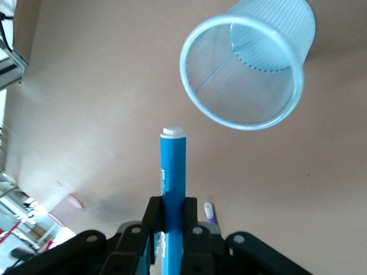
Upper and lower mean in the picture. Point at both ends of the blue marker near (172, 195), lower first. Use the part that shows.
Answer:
(172, 274) and (172, 126)
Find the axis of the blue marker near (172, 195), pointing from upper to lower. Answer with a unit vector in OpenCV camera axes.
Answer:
x=-0.01, y=0.99, z=0.16
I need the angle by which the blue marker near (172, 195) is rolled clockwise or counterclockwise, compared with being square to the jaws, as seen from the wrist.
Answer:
1° clockwise
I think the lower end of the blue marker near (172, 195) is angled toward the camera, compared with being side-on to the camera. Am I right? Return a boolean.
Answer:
False
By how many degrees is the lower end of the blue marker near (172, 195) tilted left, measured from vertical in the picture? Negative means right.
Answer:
0
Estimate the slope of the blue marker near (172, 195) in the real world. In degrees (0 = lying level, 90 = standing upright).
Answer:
32°
